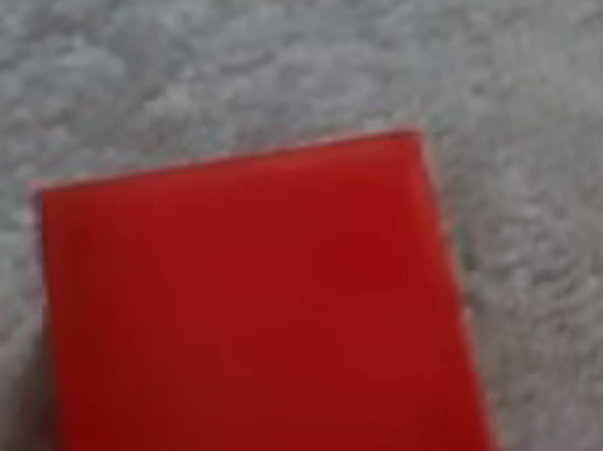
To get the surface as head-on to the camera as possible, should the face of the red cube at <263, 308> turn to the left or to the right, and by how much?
Turn it left by 4°.
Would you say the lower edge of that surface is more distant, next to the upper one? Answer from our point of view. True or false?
False.
